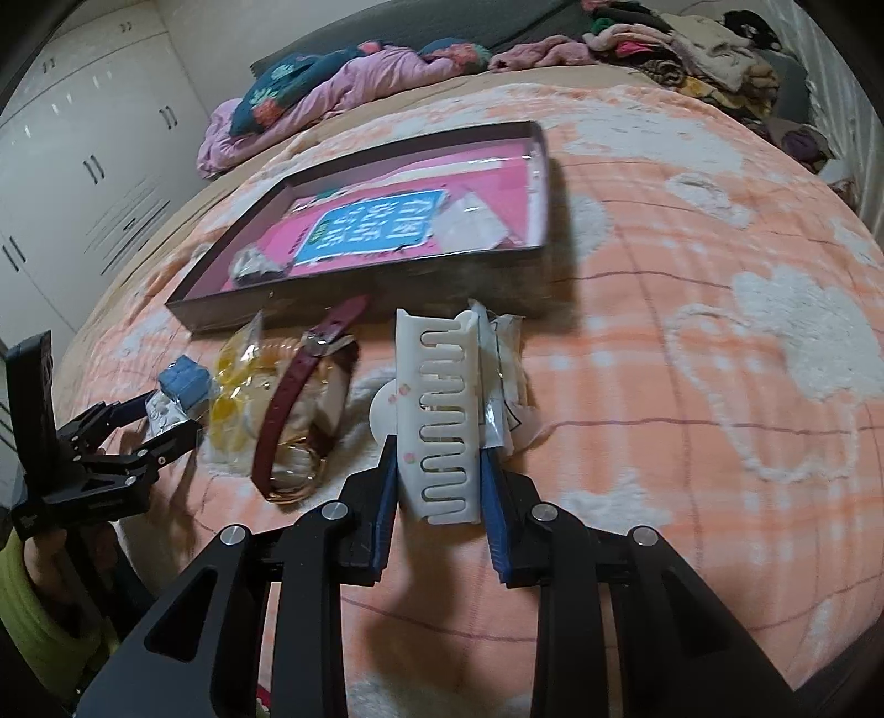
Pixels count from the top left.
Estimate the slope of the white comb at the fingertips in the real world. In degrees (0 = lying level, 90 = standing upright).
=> 25 degrees.
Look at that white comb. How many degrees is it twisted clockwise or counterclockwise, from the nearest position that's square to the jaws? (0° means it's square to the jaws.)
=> 1 degree counterclockwise.
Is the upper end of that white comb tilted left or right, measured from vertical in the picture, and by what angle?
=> 0 degrees.
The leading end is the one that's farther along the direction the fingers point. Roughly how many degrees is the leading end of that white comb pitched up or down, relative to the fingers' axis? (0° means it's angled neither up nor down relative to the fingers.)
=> 63 degrees up.
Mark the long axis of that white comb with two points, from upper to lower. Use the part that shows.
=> <437, 307> and <438, 524>
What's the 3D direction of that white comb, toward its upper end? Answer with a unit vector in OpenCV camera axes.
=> x=-0.01, y=-0.97, z=0.22
